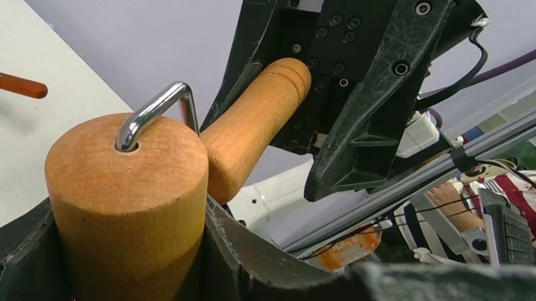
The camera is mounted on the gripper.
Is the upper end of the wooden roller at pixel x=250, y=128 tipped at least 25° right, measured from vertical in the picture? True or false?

True

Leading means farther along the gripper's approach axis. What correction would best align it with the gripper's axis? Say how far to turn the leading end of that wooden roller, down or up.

Turn it up by 14°

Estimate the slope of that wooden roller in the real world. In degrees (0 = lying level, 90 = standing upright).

14°

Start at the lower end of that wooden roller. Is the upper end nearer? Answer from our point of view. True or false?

False

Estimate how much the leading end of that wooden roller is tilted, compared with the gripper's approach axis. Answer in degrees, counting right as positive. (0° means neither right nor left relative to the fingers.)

30

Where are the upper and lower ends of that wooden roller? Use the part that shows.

x=296, y=58 and x=207, y=194

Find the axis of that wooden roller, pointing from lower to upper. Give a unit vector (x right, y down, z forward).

x=0.28, y=-0.53, z=0.80

